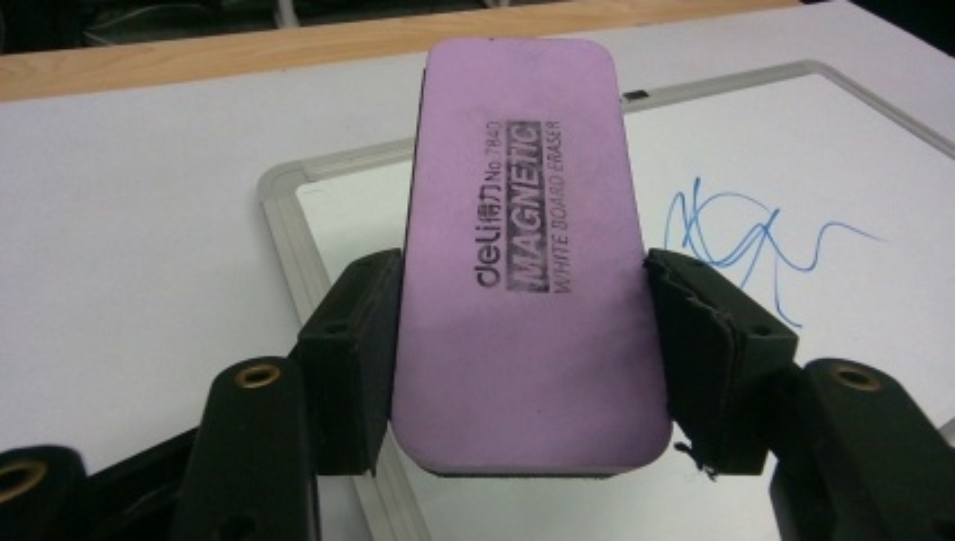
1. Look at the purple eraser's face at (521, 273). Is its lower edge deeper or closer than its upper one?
closer
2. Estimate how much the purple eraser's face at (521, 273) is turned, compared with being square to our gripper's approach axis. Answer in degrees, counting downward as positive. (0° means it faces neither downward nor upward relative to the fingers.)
-40
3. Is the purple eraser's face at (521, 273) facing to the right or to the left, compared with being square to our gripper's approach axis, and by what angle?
2° to the right
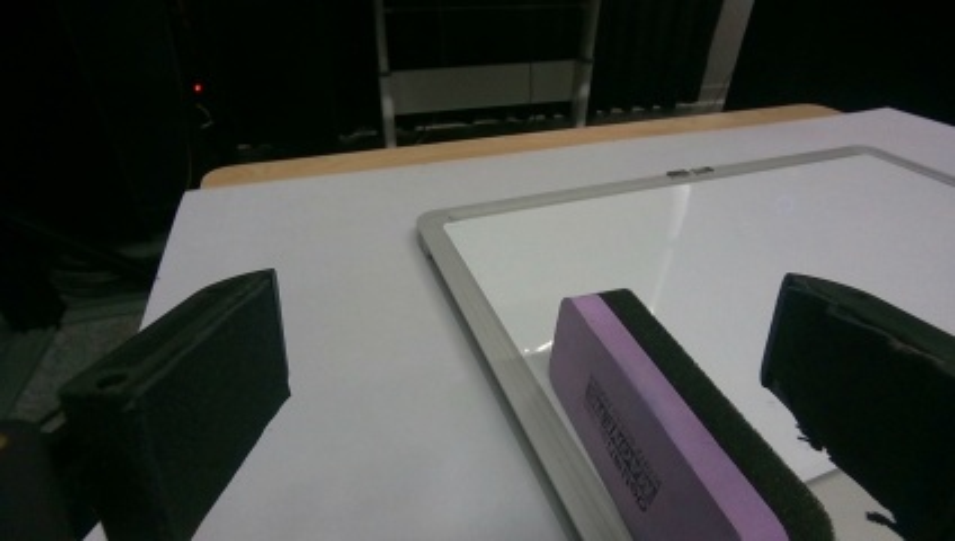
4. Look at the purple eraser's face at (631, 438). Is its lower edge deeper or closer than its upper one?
deeper
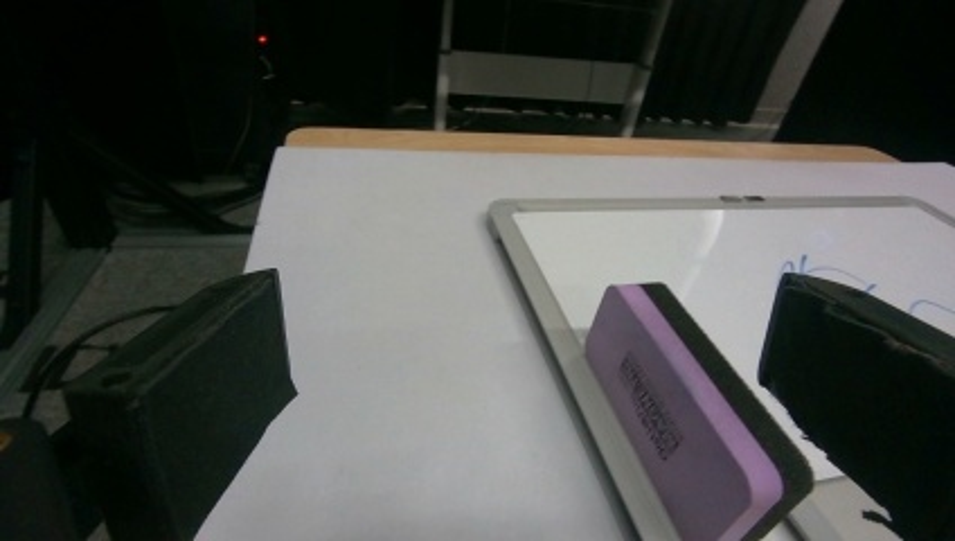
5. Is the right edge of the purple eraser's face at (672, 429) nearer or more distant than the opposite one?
nearer
